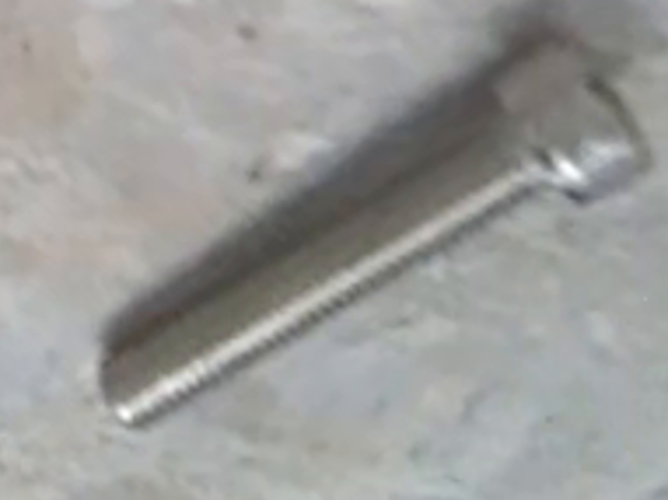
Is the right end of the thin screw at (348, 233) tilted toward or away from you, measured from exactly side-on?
toward
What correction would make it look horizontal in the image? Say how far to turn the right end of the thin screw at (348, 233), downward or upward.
turn it down by 32 degrees
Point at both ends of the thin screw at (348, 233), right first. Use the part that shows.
(607, 72) and (99, 389)
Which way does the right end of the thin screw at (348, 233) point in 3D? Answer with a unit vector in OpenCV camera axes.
(0.82, -0.52, -0.22)
